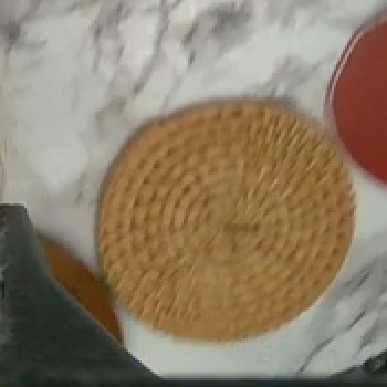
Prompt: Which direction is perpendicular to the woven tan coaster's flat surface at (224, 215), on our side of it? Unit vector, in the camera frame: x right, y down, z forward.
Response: (0.28, 0.33, -0.90)

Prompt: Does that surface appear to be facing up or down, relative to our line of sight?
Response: down

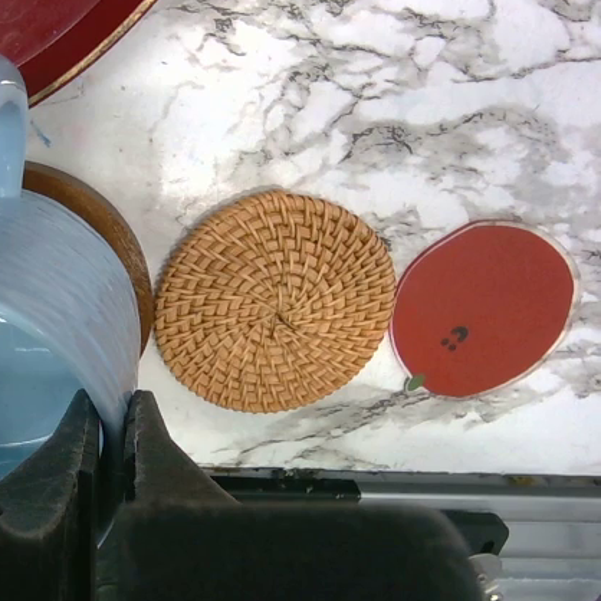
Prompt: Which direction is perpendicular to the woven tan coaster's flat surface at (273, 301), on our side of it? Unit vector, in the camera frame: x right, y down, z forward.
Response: (0.31, 0.43, -0.85)

